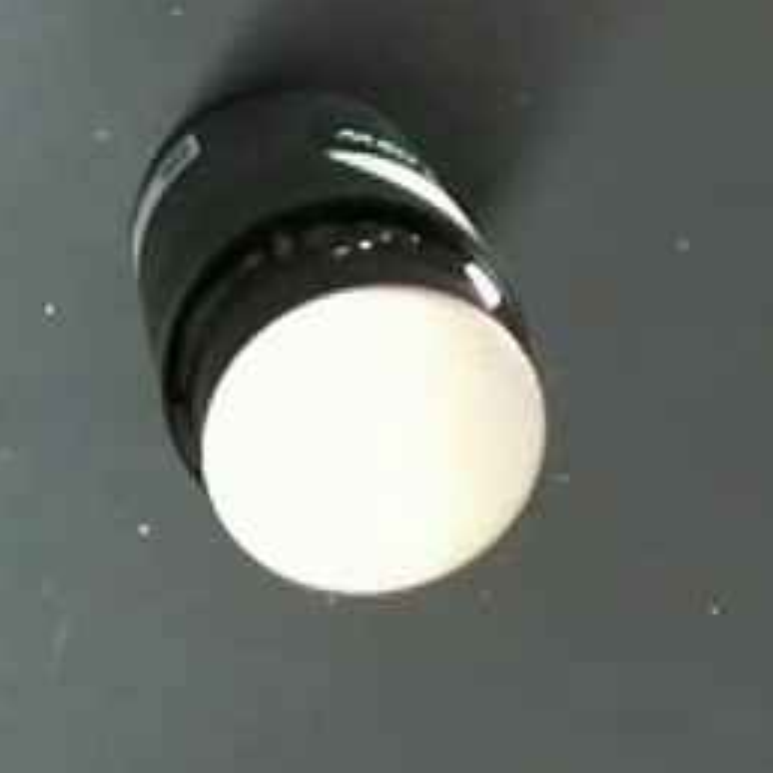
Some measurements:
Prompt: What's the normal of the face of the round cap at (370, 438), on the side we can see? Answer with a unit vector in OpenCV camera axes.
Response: x=0.13, y=0.38, z=-0.92

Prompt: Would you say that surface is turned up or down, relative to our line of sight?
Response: down

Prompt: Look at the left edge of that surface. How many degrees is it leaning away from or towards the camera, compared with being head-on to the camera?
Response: towards the camera by 8°

